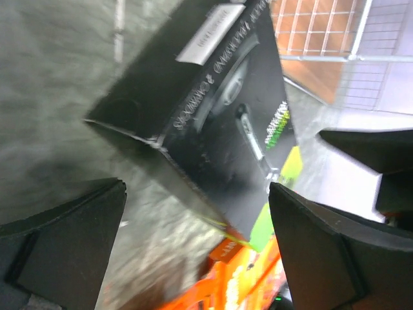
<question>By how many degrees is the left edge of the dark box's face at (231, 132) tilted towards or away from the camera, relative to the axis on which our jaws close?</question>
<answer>51 degrees towards the camera</answer>
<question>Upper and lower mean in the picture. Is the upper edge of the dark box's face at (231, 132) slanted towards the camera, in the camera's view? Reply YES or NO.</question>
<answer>YES</answer>
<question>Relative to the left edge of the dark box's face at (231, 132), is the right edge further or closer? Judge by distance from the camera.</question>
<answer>further</answer>
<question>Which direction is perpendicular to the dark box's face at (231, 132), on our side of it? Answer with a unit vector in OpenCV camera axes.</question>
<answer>x=0.77, y=0.27, z=-0.57</answer>
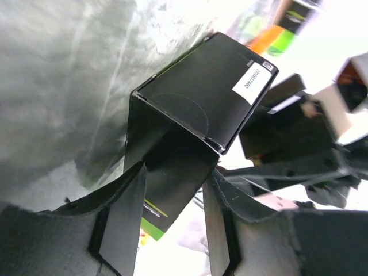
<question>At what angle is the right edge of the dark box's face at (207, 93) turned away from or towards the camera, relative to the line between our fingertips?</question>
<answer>17 degrees away from the camera</answer>
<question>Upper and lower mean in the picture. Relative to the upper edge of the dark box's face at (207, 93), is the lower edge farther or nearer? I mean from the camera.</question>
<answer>nearer</answer>
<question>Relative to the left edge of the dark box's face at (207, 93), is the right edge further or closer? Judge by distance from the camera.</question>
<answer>further</answer>
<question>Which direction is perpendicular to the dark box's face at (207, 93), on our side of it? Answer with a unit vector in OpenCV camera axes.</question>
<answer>x=0.29, y=-0.54, z=-0.79</answer>
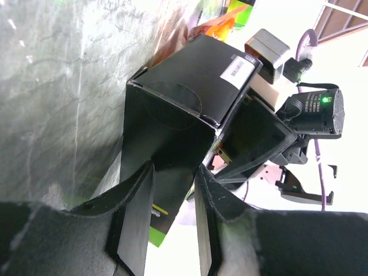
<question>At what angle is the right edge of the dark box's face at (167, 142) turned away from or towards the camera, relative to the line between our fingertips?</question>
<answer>22 degrees towards the camera</answer>
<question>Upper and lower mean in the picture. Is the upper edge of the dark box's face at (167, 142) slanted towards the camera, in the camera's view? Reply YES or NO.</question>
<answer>YES</answer>
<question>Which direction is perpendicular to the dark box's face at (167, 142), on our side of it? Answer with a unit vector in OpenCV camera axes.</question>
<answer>x=-0.38, y=0.54, z=-0.75</answer>
